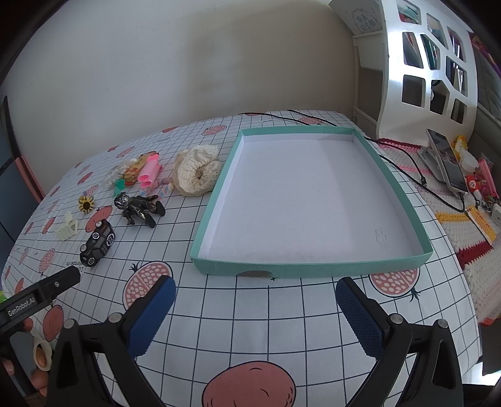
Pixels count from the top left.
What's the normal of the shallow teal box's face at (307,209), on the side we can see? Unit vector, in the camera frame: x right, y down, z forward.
x=-0.13, y=-0.74, z=-0.66
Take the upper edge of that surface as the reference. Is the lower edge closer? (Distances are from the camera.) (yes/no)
Yes.
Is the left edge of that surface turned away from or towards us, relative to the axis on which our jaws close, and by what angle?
Away by 7 degrees.
